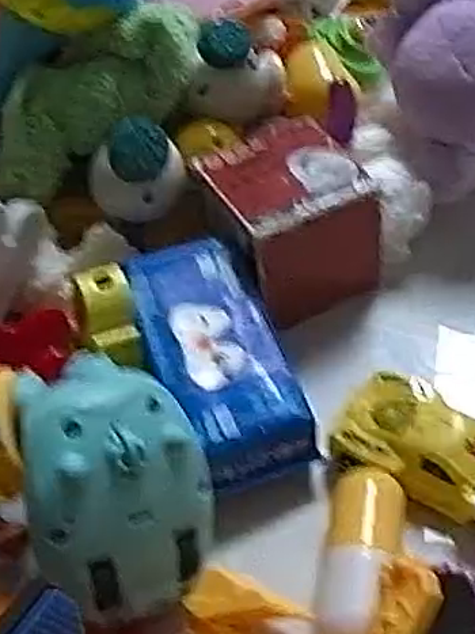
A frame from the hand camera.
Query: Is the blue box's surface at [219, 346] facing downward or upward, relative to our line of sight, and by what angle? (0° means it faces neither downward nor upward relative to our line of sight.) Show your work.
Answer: Normal (right, down, forward): x=0.05, y=-0.57, z=-0.82
Result: 32 degrees up
